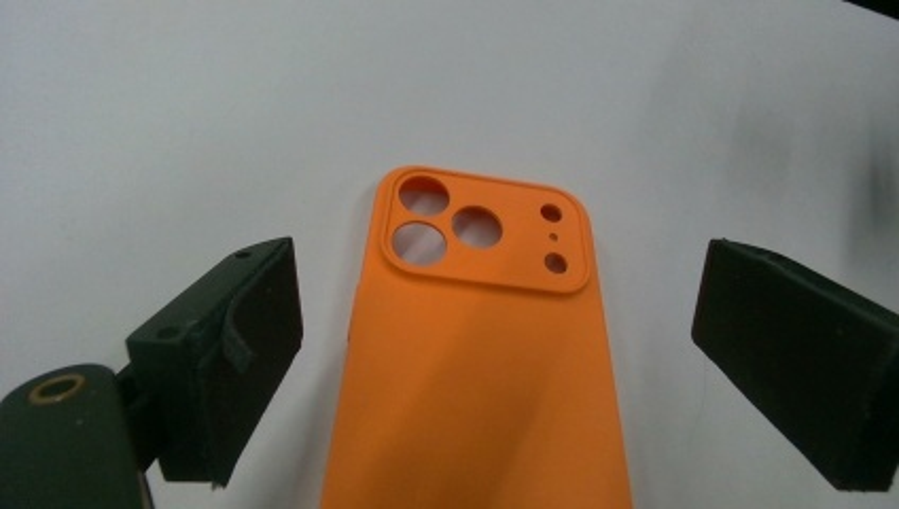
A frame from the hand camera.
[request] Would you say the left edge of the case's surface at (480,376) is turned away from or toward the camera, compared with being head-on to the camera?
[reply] toward
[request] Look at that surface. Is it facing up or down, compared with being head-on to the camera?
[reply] up
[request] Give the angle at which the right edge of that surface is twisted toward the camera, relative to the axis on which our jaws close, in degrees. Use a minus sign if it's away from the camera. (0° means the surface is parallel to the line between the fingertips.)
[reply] -9
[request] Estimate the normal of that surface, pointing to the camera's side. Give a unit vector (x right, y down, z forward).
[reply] x=0.16, y=-0.53, z=-0.84
